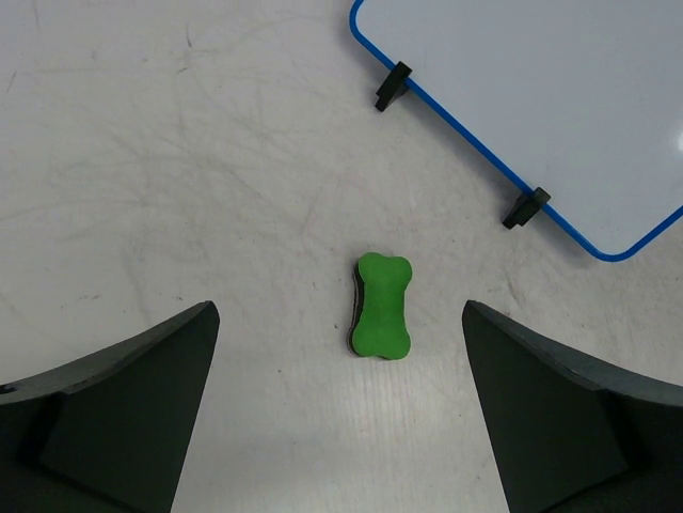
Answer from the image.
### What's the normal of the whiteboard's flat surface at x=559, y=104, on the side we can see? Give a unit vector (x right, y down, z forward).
(-0.23, 0.19, -0.96)

